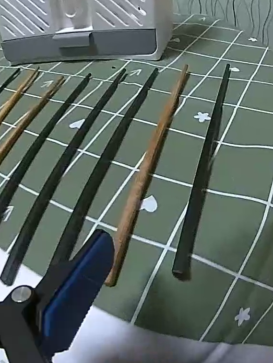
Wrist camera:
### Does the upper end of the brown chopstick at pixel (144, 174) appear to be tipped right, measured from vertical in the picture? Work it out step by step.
Ends: upper (187, 65); lower (108, 286)
Result: Yes

